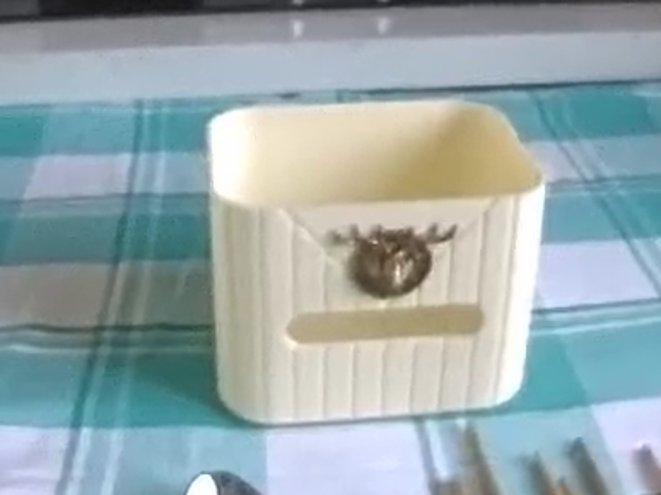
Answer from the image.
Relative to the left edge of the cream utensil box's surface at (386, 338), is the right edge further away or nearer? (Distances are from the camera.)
Further away
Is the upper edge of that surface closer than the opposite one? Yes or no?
Yes
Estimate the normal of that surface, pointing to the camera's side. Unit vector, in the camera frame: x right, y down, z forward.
(0.12, 0.49, -0.86)
